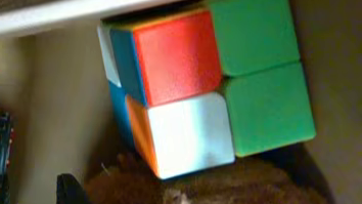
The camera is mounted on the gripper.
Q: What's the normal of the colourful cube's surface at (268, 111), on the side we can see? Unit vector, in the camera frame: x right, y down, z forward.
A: [0.41, 0.14, -0.90]
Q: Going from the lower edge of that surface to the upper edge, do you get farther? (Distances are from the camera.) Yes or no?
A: no
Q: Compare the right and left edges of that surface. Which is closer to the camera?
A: left
